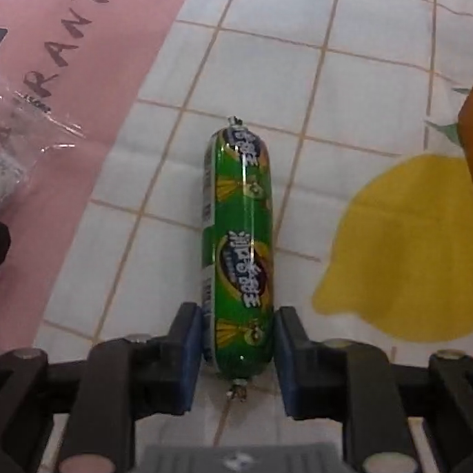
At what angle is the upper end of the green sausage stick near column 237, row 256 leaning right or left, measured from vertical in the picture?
1 deg left
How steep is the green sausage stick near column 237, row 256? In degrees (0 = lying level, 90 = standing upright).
1 deg
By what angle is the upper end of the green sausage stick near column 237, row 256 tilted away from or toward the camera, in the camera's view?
20 deg away
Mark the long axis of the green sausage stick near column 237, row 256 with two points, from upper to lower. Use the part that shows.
column 234, row 116 and column 240, row 396
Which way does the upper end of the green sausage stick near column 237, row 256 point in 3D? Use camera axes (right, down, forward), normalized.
x=-0.02, y=-0.94, z=0.35
